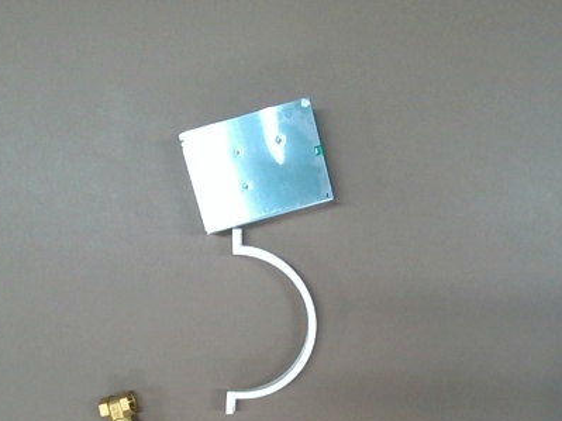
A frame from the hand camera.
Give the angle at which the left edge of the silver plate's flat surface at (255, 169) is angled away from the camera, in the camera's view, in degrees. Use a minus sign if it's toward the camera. 2
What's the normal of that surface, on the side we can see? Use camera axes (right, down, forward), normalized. x=0.00, y=-0.04, z=-1.00
